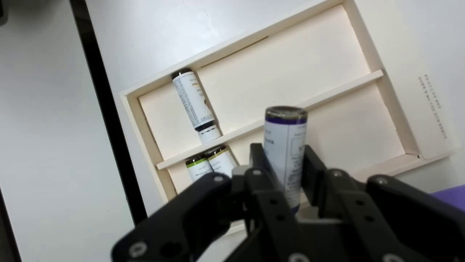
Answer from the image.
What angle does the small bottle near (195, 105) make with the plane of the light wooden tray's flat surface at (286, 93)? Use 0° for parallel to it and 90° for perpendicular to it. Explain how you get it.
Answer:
Ends: upper (179, 69); lower (211, 140)
Axis, lower to upper (right, down, forward): x=-0.41, y=-0.91, z=-0.01
Other normal: x=-0.12, y=0.01, z=-0.99
Result: 3 degrees
